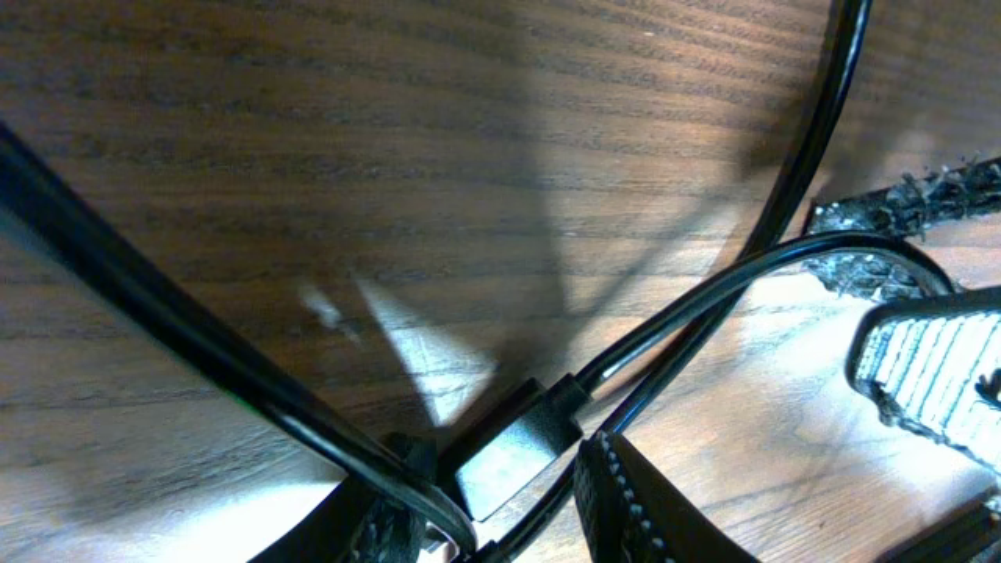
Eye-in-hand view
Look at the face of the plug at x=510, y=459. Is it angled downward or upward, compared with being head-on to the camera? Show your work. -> Normal (right, down, forward): x=0.31, y=0.30, z=-0.90
Result: Down
